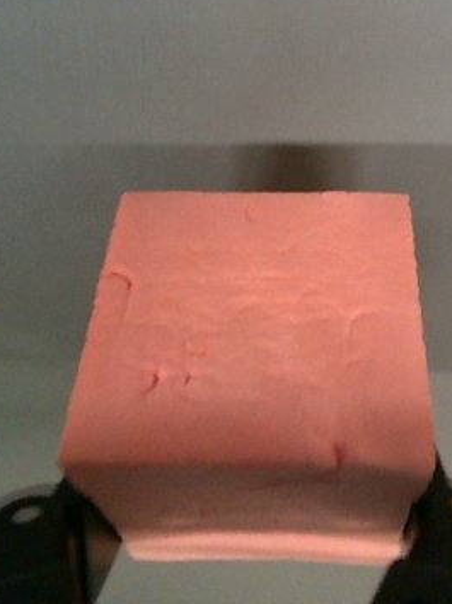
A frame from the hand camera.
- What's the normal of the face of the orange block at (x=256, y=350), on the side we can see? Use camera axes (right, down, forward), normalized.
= (-0.08, -0.48, -0.88)
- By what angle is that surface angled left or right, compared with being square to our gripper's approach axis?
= 2 degrees right
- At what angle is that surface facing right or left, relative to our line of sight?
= 3 degrees left
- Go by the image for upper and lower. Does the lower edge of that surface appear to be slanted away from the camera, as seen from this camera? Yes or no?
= no
